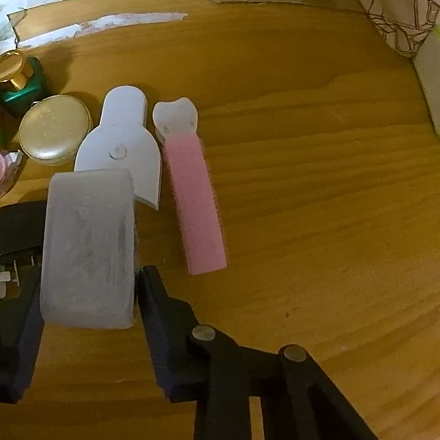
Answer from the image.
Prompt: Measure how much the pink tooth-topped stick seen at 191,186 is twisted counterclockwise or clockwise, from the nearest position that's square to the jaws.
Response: 11 degrees CCW

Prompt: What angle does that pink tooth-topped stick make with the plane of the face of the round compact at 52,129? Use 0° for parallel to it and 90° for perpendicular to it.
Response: 3 degrees

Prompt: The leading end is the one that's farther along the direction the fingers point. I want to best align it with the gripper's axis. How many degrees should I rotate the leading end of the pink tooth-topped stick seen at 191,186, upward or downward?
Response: turn it 63 degrees down

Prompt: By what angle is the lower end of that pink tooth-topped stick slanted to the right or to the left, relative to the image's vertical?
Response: 13 degrees right

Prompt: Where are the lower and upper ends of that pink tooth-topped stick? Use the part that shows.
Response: 208,273 and 167,100

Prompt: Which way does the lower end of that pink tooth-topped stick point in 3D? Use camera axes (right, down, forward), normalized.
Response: x=0.22, y=0.97, z=-0.05

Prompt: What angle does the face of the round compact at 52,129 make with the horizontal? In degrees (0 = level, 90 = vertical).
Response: 2 degrees

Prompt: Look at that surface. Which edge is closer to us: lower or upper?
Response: lower

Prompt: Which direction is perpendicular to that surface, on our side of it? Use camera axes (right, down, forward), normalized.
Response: x=0.19, y=-0.15, z=-0.97

